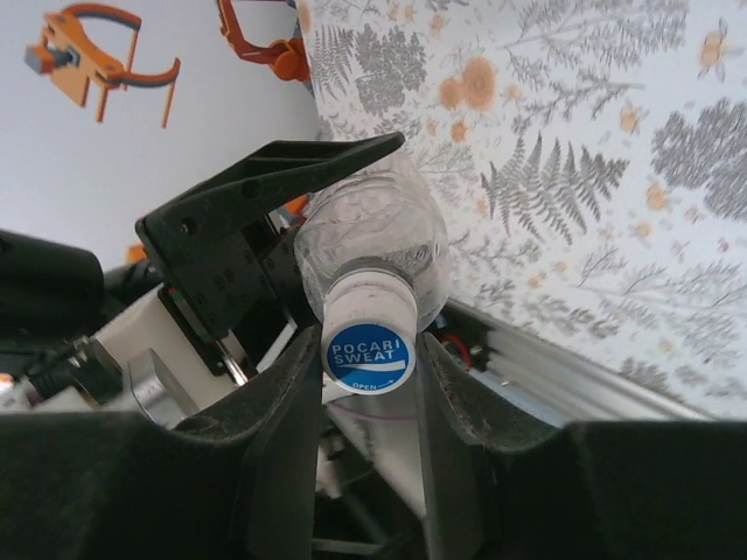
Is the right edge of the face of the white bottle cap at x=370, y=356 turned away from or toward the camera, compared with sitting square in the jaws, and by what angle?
1 deg toward the camera
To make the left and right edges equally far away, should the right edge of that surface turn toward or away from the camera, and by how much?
turn it 2 deg away from the camera
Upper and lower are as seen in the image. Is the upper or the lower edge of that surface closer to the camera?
the upper edge
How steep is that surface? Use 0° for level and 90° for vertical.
58 deg
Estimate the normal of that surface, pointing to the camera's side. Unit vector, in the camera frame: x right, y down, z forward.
x=-0.02, y=0.37, z=-0.93
